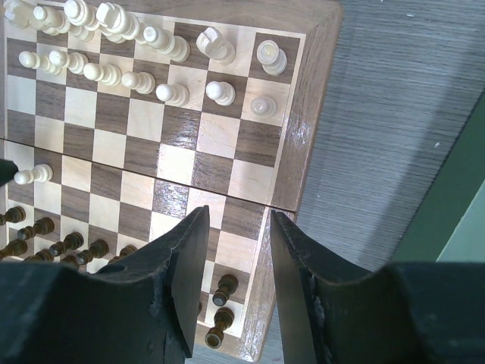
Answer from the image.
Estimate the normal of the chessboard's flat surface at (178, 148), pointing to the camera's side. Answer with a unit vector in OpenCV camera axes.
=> x=-0.24, y=0.19, z=-0.95
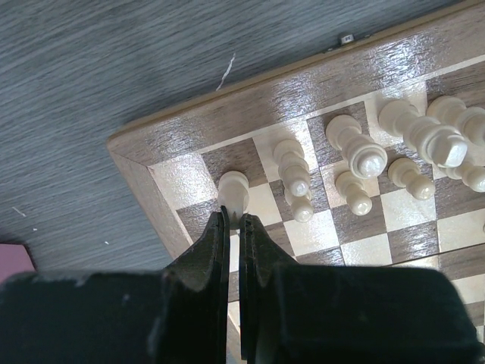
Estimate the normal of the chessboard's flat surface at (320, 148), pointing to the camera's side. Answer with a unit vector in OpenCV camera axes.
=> x=-0.03, y=0.46, z=-0.89
